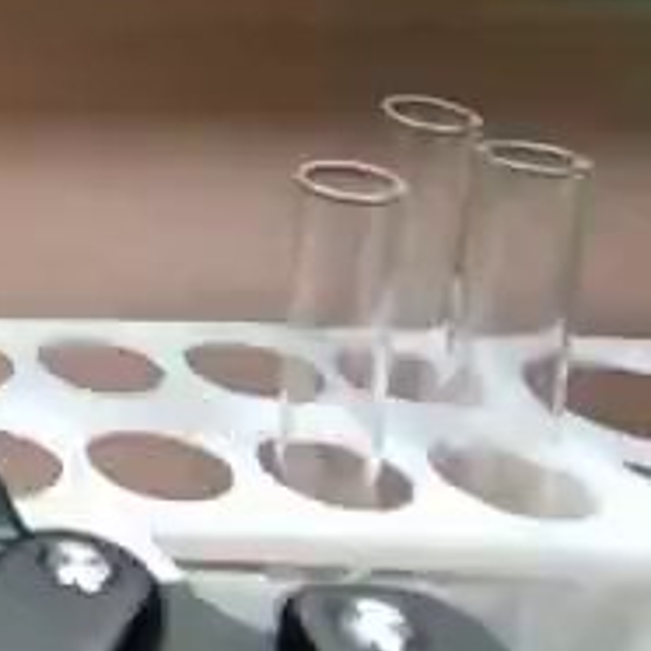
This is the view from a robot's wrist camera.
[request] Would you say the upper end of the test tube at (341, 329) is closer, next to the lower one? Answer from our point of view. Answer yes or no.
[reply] yes
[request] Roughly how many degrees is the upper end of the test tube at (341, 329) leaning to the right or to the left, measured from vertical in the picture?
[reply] right by 4 degrees
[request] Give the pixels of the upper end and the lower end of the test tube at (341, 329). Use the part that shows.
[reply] (354, 163) and (328, 503)
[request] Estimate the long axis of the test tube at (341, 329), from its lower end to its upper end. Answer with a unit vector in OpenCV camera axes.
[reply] [0.09, -0.68, -0.73]
